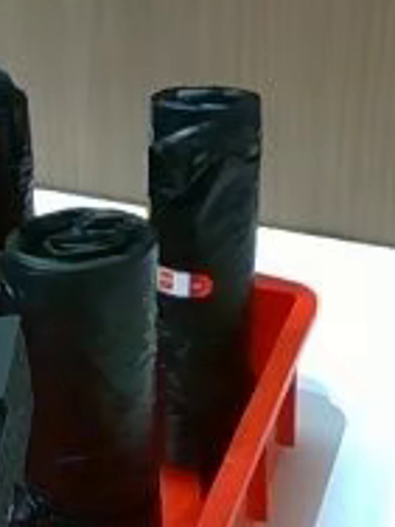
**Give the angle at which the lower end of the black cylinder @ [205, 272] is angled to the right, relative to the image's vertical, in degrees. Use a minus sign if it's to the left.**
1

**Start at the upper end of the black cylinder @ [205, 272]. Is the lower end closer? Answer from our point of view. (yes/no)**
no

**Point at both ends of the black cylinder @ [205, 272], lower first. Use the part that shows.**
[207, 472] and [203, 87]

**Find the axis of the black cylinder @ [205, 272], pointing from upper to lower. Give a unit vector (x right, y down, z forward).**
[0.01, 0.90, 0.44]

